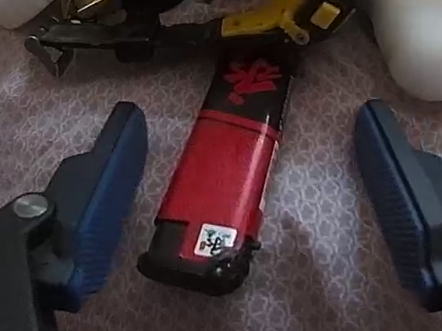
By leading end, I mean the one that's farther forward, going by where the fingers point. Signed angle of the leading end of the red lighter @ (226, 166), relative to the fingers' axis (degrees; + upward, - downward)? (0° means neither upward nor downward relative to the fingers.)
20
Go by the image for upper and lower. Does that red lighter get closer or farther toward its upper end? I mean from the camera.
Farther.
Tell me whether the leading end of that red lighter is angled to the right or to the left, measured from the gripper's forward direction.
Right.
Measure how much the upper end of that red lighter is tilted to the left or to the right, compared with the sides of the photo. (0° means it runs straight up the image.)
Right by 15 degrees.
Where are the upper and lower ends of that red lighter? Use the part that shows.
(260, 38) and (191, 291)
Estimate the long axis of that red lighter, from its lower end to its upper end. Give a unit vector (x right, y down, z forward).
(0.23, -0.81, 0.54)
